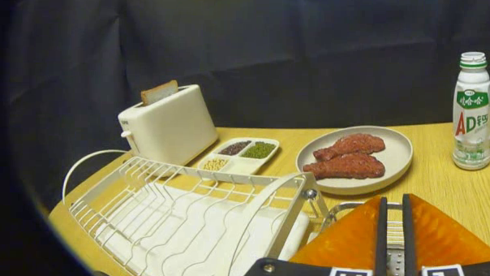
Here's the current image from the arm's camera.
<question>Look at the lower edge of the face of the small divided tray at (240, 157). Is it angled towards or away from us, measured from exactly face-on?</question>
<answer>Towards.</answer>
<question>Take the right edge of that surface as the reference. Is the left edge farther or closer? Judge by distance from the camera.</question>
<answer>Farther.</answer>
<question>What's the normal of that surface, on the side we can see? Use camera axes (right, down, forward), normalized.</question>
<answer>x=-0.30, y=-0.89, z=-0.36</answer>
